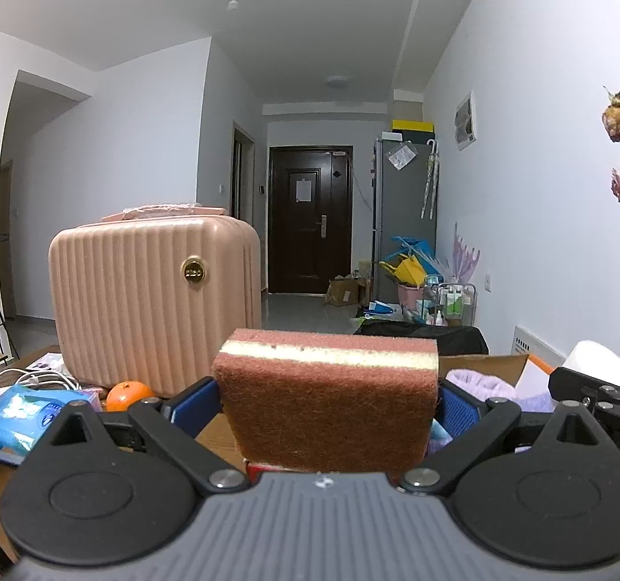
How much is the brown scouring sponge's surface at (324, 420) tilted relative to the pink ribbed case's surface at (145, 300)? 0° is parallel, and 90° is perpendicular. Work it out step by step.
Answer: Normal (right, down, forward): x=-0.24, y=0.34, z=-0.91
Other normal: x=-0.07, y=0.18, z=-0.98
Result: 14 degrees
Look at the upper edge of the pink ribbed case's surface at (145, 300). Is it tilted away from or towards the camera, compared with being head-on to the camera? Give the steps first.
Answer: Normal (right, down, forward): x=-0.07, y=0.18, z=-0.98
Result: towards
